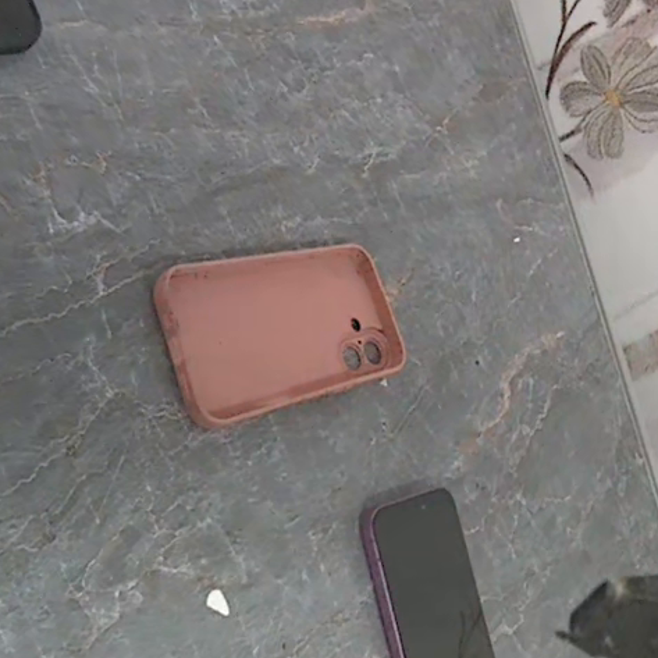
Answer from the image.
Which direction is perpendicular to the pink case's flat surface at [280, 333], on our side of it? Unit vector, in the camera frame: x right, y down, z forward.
[0.67, -0.29, -0.68]
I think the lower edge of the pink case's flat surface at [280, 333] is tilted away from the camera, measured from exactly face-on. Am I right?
no
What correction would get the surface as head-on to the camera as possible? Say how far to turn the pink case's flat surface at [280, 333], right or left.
turn it 42 degrees left
